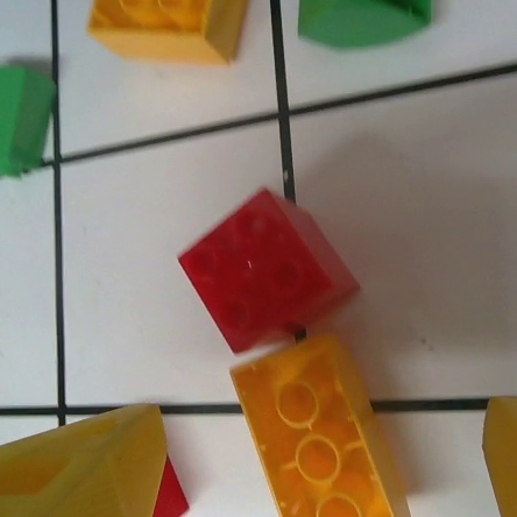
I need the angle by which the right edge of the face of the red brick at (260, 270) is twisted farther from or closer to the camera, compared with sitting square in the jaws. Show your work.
Normal (right, down, forward): [-0.31, 0.04, -0.95]
Line between the fingertips: [0.99, -0.02, -0.13]
Result: closer by 11°
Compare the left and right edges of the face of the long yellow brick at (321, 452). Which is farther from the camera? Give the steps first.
Normal (right, down, forward): [-0.35, -0.10, -0.93]
Result: left
